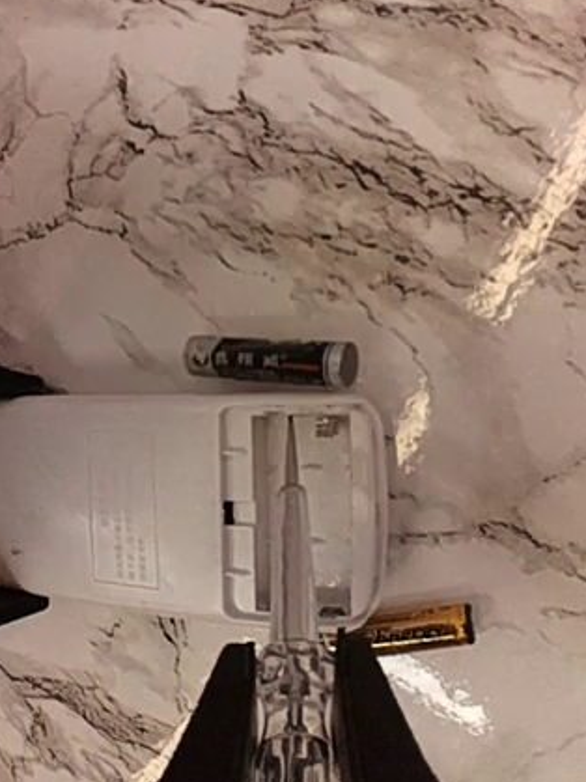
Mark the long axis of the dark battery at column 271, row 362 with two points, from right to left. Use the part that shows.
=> column 357, row 369 and column 185, row 353
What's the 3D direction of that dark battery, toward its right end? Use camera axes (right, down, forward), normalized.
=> x=0.91, y=0.10, z=-0.39
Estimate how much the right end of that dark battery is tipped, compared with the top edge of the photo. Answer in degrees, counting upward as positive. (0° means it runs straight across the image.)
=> -5
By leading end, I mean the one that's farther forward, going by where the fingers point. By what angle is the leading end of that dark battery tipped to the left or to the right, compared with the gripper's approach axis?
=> to the left by 66 degrees
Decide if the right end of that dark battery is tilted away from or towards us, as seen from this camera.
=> towards us
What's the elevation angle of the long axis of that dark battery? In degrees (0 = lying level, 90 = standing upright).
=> 8 degrees
